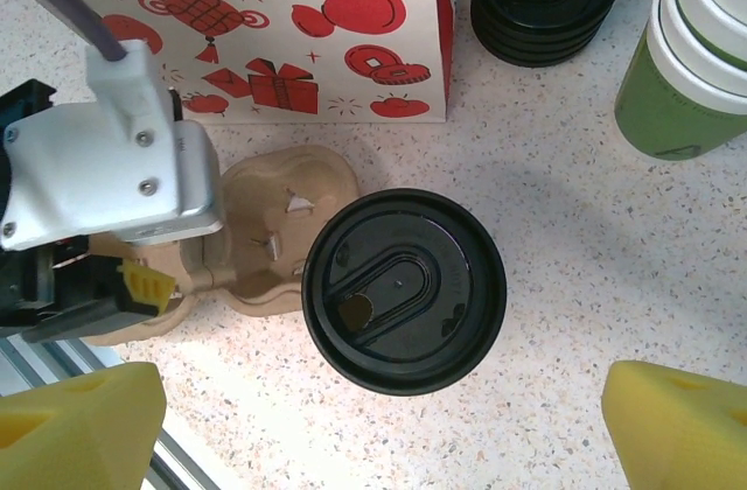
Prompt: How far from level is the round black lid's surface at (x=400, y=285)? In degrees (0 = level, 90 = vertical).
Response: 3 deg.

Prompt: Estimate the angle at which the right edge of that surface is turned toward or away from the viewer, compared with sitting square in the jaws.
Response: Toward by 8 deg.

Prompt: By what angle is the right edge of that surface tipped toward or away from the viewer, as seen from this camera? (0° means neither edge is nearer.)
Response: Toward by 5 deg.

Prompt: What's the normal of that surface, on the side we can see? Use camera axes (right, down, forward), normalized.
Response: (-0.15, -0.15, -0.98)

